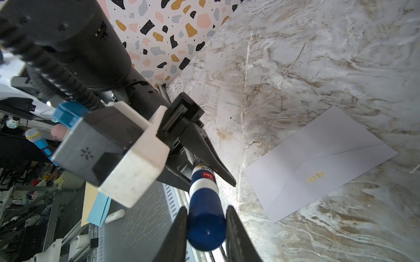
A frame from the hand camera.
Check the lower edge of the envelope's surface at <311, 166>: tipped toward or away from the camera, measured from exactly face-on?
Toward
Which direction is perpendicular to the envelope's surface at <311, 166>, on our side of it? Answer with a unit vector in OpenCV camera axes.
x=-0.53, y=-0.34, z=-0.78
